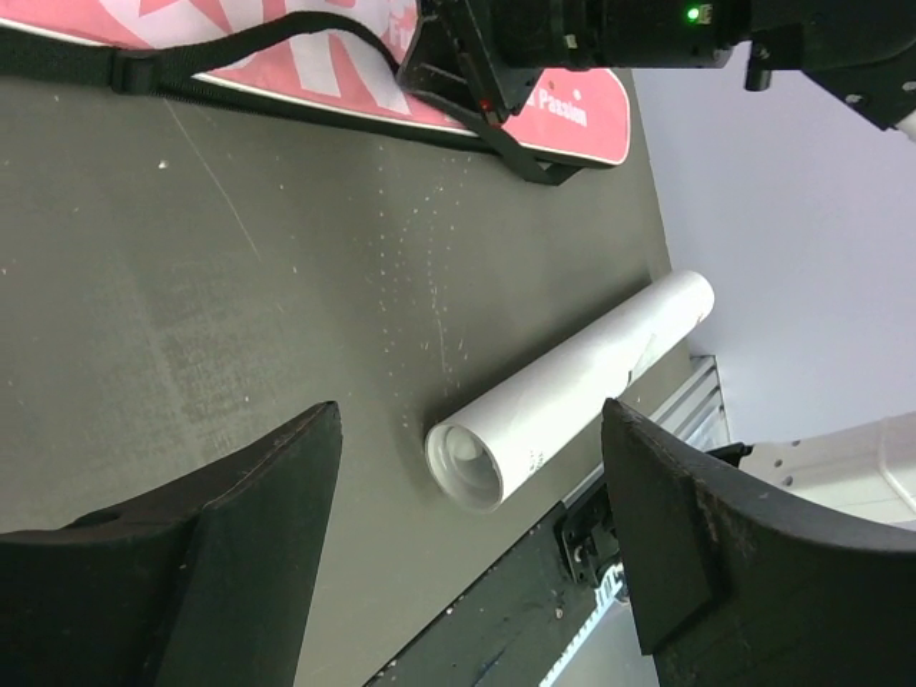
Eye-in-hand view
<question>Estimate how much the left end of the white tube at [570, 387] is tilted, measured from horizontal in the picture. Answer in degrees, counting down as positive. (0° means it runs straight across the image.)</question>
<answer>39</answer>
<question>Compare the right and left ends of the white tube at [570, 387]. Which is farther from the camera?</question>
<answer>Right.</answer>
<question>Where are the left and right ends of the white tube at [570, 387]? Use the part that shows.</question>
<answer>[443, 491] and [703, 277]</answer>
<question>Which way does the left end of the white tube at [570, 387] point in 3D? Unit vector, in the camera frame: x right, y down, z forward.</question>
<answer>[-0.65, 0.37, -0.67]</answer>
